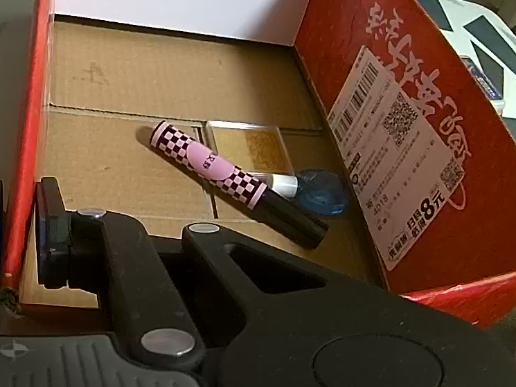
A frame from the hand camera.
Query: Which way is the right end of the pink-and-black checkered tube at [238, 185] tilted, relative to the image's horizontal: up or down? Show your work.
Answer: Ends: right [320, 242]; left [154, 128]
Result: down
